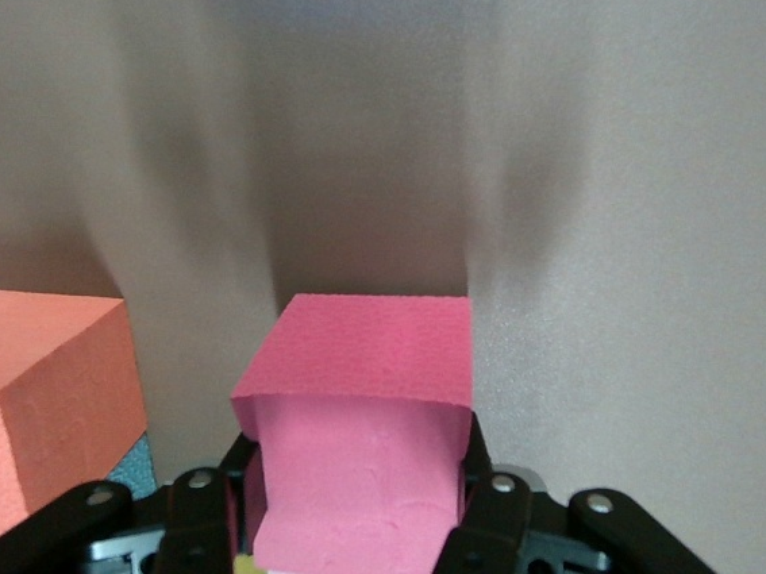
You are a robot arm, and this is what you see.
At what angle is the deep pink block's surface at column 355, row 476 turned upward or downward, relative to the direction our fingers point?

13° downward

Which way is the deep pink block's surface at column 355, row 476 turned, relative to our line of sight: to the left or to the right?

To the left

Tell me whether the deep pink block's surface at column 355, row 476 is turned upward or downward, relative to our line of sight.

Downward

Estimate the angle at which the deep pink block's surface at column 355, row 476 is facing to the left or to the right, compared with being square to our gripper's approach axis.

7° to the left

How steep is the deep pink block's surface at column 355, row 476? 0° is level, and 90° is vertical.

2°

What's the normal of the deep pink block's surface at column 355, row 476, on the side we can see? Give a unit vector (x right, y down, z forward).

(-0.14, 0.36, -0.92)

